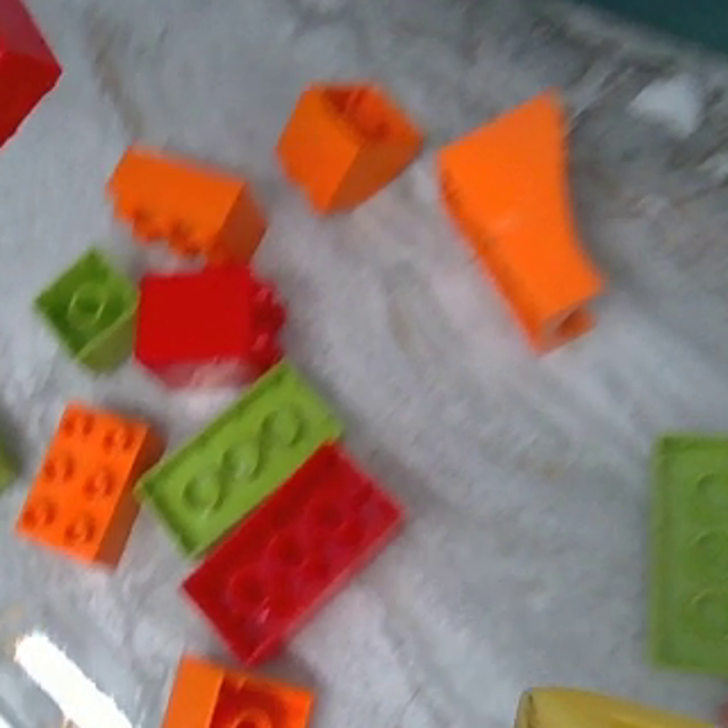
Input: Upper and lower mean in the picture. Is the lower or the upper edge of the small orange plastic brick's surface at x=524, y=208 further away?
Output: Upper.
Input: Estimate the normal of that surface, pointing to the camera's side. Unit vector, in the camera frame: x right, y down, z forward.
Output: x=-0.17, y=-0.31, z=-0.94
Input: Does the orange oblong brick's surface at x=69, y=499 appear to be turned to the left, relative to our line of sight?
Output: Yes.
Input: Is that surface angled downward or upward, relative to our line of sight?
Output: Up.
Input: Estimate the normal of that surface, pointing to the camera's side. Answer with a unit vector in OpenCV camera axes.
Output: x=-0.13, y=-0.31, z=-0.94
